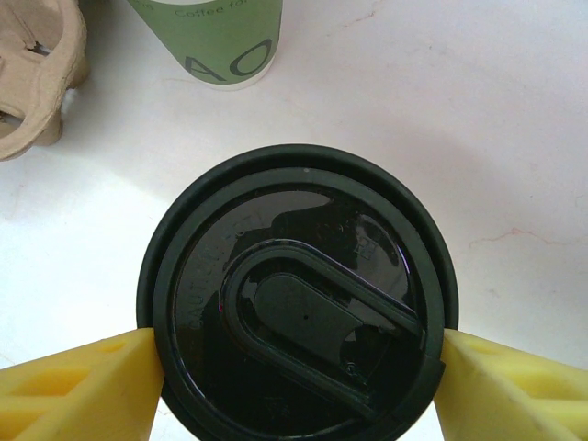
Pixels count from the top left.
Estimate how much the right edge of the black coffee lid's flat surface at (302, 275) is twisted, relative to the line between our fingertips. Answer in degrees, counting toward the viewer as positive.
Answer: 4
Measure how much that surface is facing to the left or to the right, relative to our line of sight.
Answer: to the left by 3°
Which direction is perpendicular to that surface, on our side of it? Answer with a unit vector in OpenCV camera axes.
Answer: [-0.07, -0.17, -0.98]
